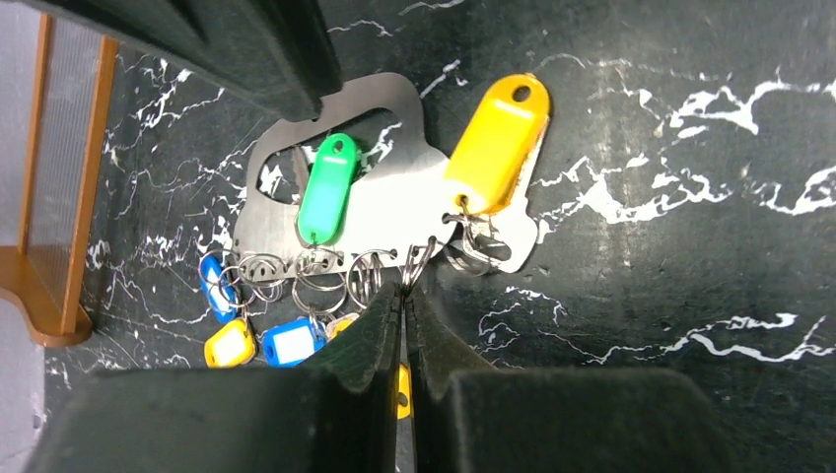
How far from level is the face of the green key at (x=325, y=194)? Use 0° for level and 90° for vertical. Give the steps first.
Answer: Normal (right, down, forward): [-0.45, -0.07, -0.89]
Up: [-0.58, -0.01, -0.81]
Result: 10°
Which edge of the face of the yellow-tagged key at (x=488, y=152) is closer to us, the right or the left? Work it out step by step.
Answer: Normal (right, down, forward): [-0.54, -0.05, -0.84]
Result: The right edge
